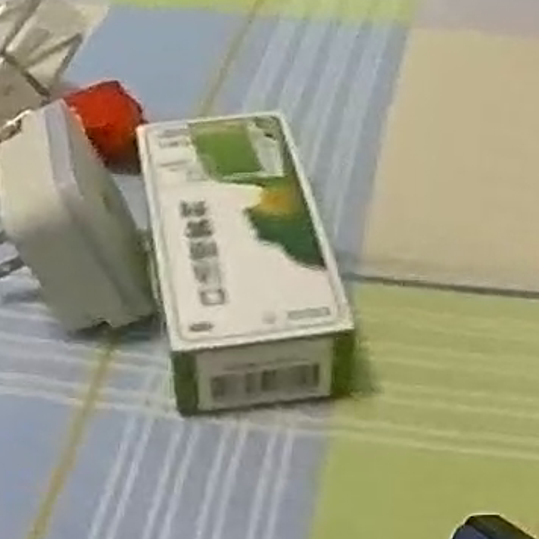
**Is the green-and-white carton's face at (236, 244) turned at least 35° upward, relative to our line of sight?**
Yes

